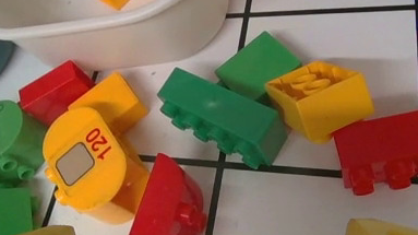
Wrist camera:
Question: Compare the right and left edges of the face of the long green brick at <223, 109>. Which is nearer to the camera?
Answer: right

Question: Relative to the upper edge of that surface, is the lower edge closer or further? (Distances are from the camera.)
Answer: closer

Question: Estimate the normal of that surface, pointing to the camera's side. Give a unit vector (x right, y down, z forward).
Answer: [-0.31, -0.41, -0.86]

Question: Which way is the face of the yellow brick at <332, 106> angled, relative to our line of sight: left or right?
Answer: right

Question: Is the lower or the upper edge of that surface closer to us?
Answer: upper

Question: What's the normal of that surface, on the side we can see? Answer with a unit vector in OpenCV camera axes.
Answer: [0.10, 0.19, -0.98]

